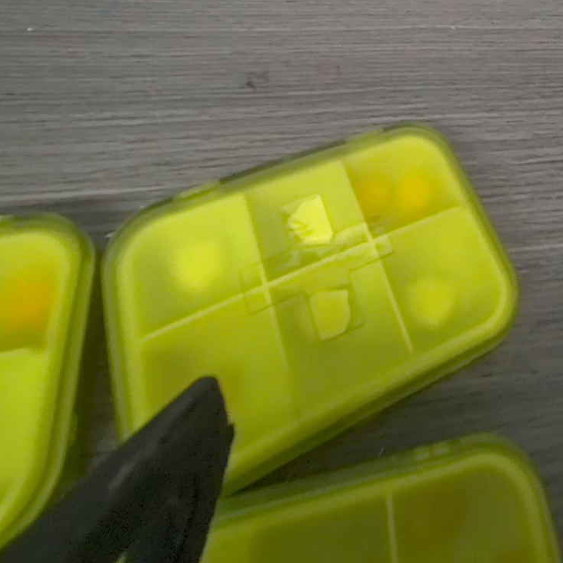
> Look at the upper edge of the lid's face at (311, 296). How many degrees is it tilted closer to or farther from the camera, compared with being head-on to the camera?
22 deg farther from the camera
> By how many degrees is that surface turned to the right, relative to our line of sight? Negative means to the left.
-9
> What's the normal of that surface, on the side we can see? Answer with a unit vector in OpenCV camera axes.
x=-0.18, y=-0.40, z=-0.90
